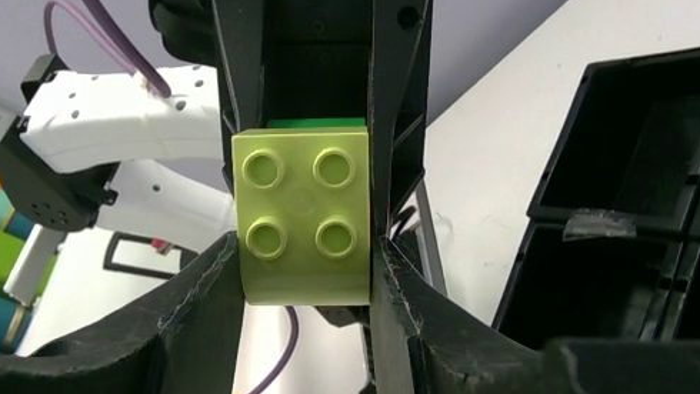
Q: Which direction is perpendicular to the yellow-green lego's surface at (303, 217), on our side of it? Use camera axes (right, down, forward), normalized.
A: x=0.04, y=0.29, z=-0.96
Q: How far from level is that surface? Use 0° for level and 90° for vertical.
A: 74 degrees
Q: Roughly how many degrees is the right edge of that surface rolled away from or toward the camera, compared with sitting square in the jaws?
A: 1 degree away
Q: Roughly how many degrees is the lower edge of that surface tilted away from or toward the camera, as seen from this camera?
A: 19 degrees away
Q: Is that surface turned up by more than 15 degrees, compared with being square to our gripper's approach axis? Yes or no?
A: Yes
